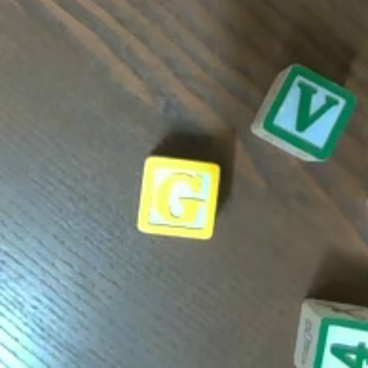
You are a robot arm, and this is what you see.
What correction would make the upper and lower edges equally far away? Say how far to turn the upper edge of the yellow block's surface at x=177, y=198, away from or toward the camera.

Turn it away from the camera by 5 deg.

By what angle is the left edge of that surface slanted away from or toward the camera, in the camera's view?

Toward by 3 deg.

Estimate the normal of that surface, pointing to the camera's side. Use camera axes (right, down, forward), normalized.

x=0.06, y=0.06, z=-1.00

